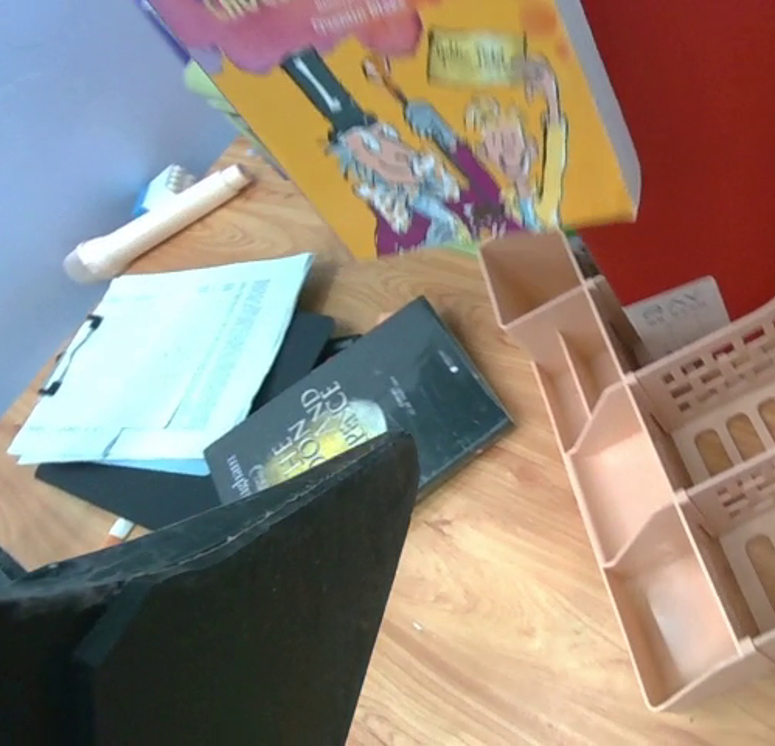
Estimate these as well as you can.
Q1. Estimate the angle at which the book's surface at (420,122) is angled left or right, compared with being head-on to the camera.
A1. 22 degrees left.

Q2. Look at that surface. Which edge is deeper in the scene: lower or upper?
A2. Lower.

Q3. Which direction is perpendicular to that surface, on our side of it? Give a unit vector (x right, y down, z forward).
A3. (-0.31, 0.78, -0.55)

